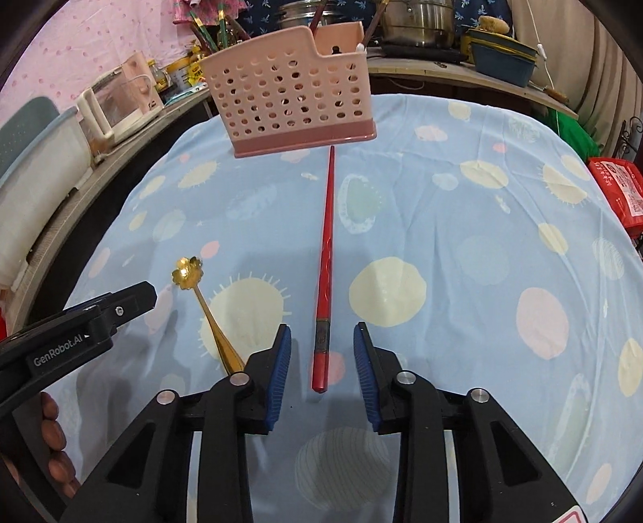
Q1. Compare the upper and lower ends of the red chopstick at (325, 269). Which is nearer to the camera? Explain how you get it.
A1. Ends: upper (332, 145); lower (318, 393)
Axis, lower to upper (right, down, forward): x=0.06, y=-0.79, z=0.61
Result: The lower end

